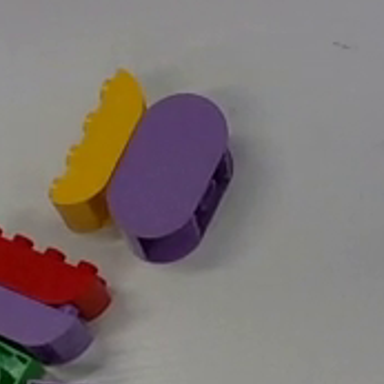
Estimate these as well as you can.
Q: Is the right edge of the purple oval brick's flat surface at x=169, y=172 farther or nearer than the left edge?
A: Nearer.
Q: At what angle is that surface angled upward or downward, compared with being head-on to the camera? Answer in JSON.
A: {"direction": "up", "degrees": 26}
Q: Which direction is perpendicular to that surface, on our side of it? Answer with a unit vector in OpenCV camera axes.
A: [-0.12, -0.41, -0.90]
